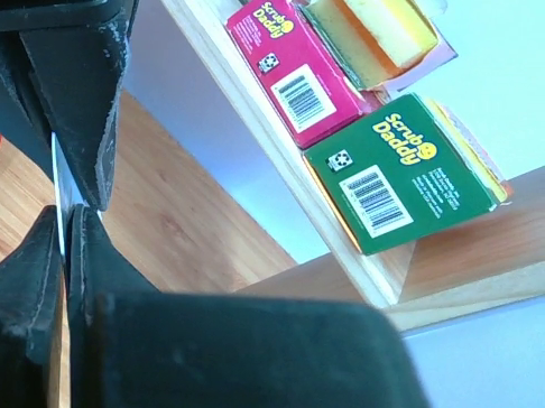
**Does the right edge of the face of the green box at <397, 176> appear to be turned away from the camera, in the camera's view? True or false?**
false

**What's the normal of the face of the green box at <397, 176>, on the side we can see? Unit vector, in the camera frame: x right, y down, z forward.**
(-0.38, 0.06, -0.92)

